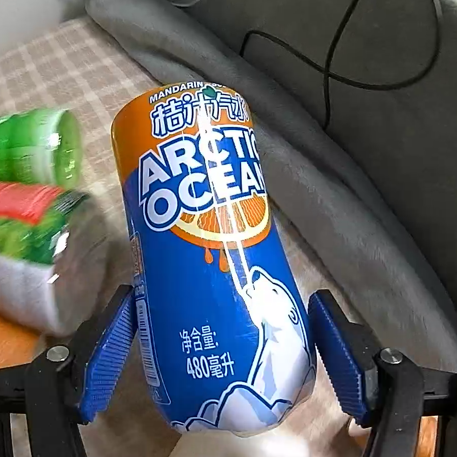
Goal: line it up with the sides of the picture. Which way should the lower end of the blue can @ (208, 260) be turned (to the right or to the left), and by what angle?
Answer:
Turn it left by 11°.
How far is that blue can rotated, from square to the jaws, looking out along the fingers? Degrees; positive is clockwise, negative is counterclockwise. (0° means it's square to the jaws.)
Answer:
-13
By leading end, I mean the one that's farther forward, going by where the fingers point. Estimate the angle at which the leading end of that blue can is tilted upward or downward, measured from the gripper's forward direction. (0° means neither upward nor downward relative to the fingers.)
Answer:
Up by 60°.
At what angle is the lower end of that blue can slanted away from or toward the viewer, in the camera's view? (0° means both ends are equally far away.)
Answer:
Toward by 10°.
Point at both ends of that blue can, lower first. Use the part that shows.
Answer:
(244, 434) and (177, 83)
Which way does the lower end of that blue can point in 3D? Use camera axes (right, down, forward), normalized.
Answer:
x=0.20, y=0.96, z=-0.21
